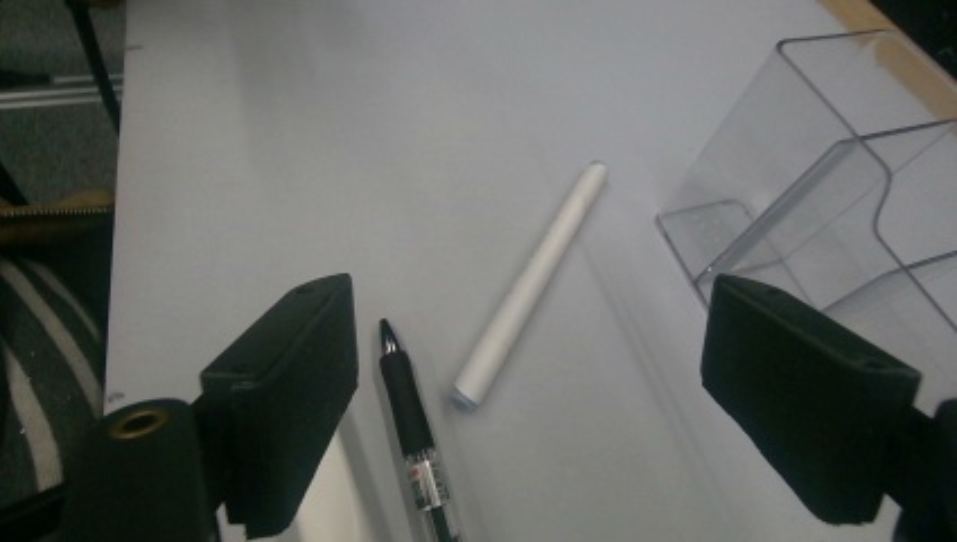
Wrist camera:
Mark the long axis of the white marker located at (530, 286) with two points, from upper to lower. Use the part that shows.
(601, 163) and (458, 407)
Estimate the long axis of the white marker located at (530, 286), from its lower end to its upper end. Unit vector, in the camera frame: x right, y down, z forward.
[0.48, -0.72, 0.50]
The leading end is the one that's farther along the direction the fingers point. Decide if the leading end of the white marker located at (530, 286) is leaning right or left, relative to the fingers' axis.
right
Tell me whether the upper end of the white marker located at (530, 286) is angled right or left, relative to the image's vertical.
right
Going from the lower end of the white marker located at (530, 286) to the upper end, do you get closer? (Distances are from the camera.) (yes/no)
no
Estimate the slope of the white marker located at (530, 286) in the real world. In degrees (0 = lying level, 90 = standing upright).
0 degrees
